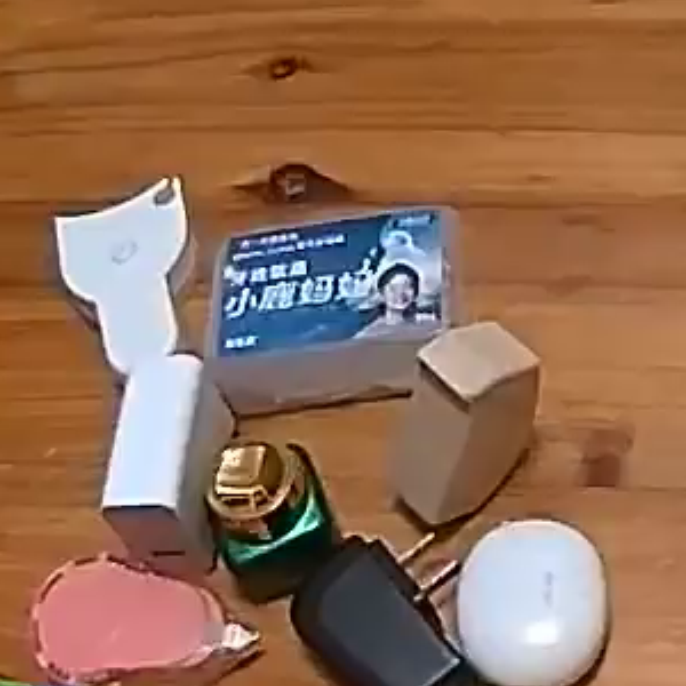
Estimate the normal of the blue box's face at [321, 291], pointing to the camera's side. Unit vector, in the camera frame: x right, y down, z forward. [-0.23, -0.56, -0.79]
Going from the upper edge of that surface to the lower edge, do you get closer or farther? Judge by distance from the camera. closer
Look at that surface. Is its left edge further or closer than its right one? further
